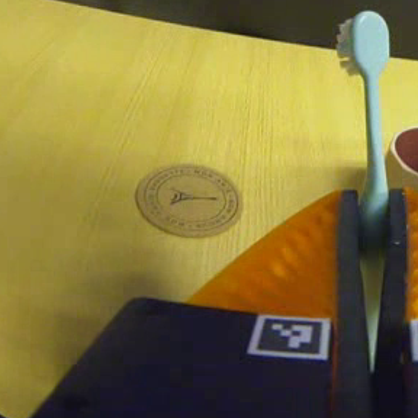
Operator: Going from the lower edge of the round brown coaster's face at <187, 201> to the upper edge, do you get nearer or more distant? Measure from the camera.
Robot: more distant
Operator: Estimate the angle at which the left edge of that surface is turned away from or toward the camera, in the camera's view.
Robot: 4° toward the camera
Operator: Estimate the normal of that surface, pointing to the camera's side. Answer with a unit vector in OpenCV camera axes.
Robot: (0.08, -0.60, -0.80)
